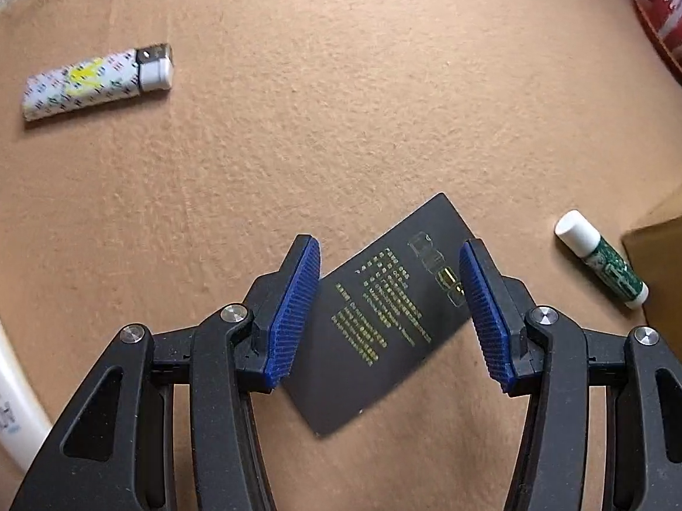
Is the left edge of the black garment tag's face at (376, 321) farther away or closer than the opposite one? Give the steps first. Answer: Normal (right, down, forward): x=0.15, y=-0.09, z=-0.98
Result: Closer
